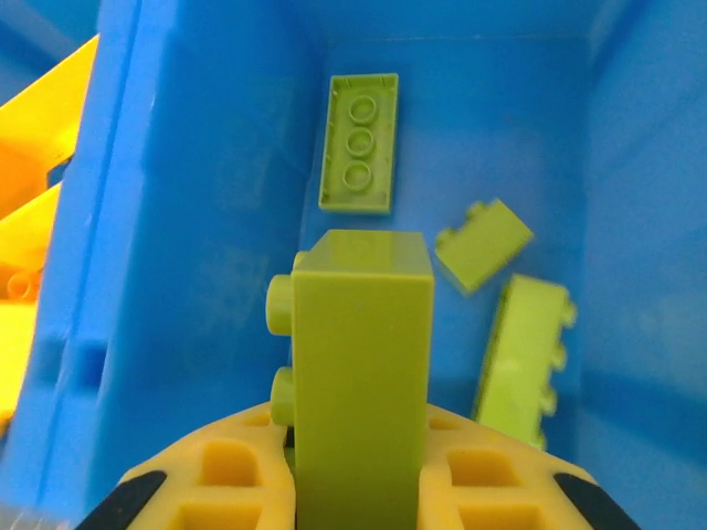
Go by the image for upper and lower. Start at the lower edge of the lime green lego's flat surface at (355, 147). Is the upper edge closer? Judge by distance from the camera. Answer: No
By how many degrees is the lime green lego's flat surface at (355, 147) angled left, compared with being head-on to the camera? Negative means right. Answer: 10
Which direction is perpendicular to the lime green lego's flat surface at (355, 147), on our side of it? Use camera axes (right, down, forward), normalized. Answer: [-0.15, -0.19, -0.97]
